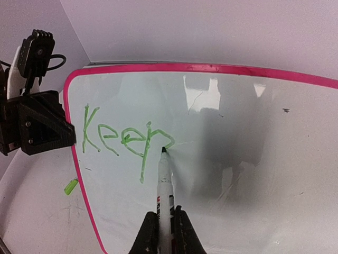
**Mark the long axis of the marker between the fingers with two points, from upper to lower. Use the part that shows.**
x=163, y=147 and x=167, y=253

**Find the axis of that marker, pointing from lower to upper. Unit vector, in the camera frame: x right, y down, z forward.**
x=-0.05, y=-0.39, z=0.92

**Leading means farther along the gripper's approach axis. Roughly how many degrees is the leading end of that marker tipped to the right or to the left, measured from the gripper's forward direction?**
To the left by 1°.

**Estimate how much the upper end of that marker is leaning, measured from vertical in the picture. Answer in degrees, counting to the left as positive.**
2

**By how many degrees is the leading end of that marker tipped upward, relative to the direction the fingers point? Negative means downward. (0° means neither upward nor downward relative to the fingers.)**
-4

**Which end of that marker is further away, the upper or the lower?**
The upper end.

